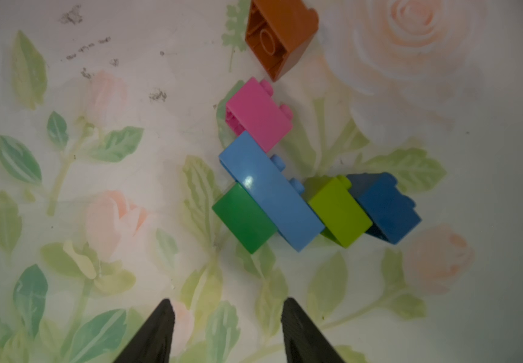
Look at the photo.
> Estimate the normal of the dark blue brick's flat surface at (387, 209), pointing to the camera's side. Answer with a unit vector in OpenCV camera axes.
(0.17, -0.01, -0.98)
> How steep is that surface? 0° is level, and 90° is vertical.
4°
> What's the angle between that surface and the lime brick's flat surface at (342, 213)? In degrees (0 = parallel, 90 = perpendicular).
2°
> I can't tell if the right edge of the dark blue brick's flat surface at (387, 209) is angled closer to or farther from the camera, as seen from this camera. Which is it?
farther from the camera
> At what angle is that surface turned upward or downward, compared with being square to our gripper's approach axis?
25° upward
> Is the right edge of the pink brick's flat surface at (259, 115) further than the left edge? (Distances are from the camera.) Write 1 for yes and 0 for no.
1
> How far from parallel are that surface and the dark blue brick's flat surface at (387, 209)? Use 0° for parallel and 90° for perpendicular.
3°
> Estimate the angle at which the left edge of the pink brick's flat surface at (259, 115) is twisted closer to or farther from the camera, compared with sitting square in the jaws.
3° closer to the camera
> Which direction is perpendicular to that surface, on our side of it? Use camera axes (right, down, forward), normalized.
(0.21, 0.02, -0.98)
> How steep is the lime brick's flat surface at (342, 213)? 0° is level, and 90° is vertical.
3°
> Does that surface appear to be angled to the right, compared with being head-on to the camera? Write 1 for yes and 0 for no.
1
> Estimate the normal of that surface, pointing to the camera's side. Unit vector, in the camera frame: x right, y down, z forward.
(0.15, 0.00, -0.99)
